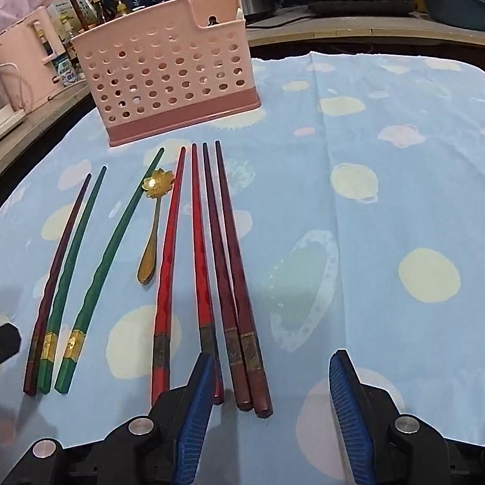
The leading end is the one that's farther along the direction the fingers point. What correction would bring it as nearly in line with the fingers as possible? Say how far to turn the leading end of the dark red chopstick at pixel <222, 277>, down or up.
Turn it 35° down.
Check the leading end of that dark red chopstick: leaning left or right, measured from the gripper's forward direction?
Left.
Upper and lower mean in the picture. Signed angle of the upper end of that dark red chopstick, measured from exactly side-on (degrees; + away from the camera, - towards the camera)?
51
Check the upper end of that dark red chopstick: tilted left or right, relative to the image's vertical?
Left.
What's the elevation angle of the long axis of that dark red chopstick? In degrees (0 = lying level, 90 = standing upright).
0°.
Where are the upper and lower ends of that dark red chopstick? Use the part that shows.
<204, 143> and <245, 411>
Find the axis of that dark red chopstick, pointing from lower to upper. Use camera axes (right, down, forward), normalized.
x=-0.15, y=-0.67, z=0.73
